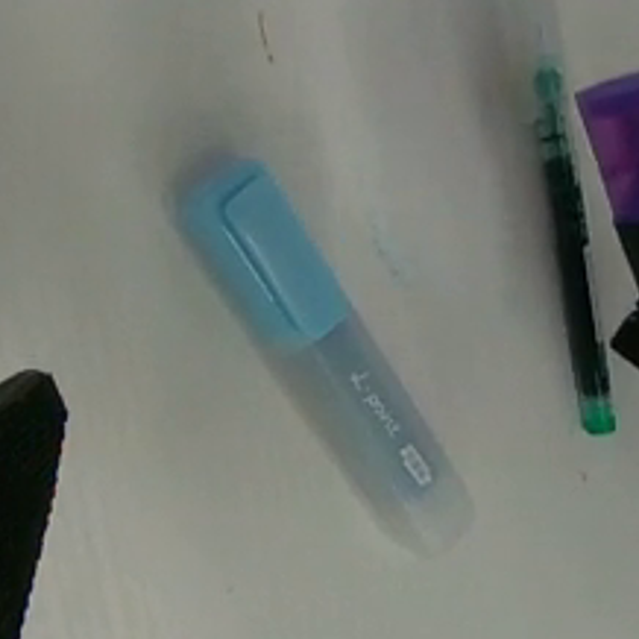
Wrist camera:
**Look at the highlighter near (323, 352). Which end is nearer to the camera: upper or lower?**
Upper

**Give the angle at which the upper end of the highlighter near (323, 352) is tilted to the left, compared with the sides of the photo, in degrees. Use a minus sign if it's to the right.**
34

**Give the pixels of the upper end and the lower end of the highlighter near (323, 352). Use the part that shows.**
(199, 168) and (450, 538)

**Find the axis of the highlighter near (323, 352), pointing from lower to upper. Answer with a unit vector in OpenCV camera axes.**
[-0.50, -0.75, -0.44]

